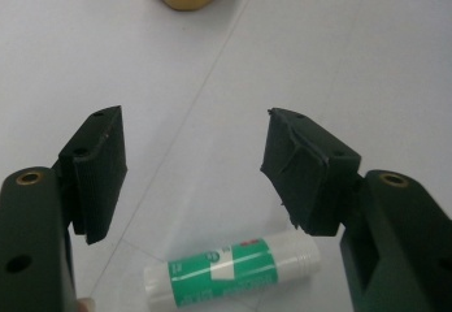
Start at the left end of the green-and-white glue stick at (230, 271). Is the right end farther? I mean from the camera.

Yes.

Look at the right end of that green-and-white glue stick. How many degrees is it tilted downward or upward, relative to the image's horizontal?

Upward by 13°.

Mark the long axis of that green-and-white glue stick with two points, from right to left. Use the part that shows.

(318, 250) and (146, 290)

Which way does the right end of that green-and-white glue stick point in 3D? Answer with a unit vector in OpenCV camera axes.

x=0.95, y=-0.20, z=0.24

